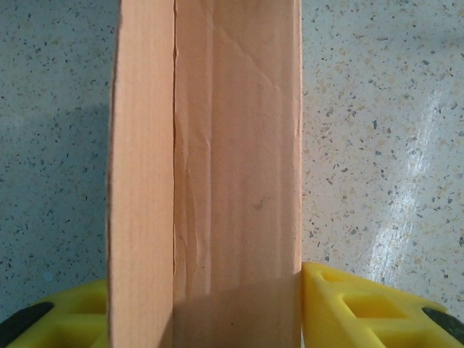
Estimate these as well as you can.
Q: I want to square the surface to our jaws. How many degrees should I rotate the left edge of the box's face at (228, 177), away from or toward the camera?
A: 0 degrees
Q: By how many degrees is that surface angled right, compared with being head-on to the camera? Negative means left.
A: -2
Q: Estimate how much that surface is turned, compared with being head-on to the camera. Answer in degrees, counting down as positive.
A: -2
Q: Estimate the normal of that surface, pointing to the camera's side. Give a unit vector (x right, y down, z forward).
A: [-0.02, -0.05, -1.00]
